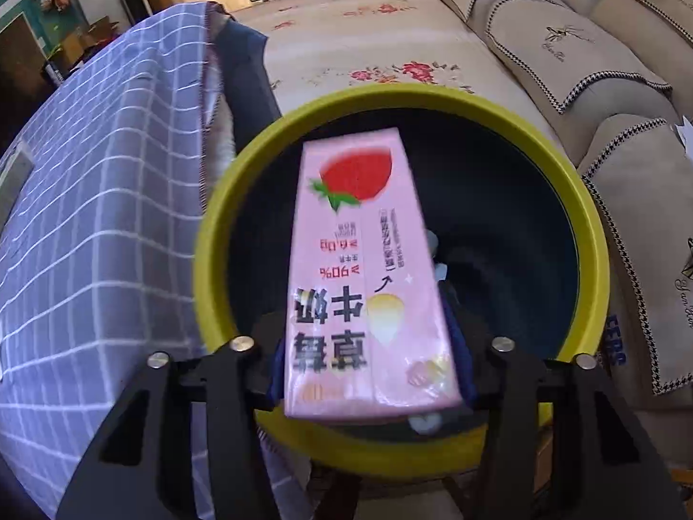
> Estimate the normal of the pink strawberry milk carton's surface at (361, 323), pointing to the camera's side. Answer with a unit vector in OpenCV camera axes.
[-0.11, -0.55, -0.83]
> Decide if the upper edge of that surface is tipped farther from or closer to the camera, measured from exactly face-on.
Farther.
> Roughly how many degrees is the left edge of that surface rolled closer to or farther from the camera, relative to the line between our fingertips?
3 deg farther.
